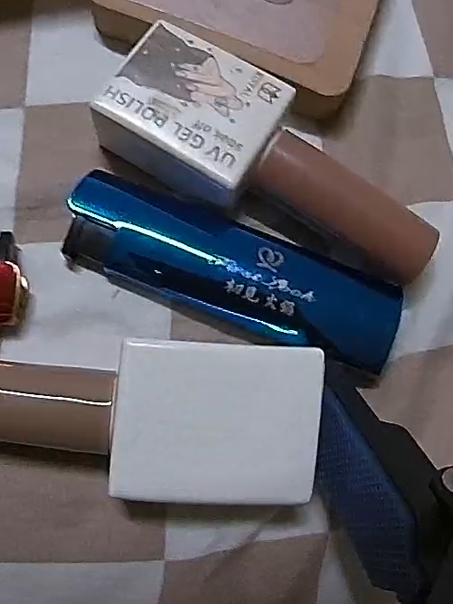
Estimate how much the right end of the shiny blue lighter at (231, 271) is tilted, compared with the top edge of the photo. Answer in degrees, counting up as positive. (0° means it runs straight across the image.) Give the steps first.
Ends: right (395, 335); left (65, 205)
Result: -21
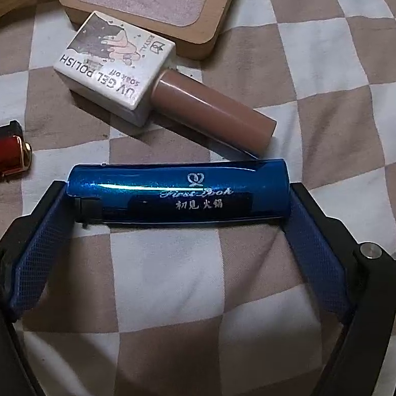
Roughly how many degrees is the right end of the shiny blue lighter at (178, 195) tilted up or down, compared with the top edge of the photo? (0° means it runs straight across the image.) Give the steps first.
Ends: right (289, 187); left (66, 195)
Result: 2° up.
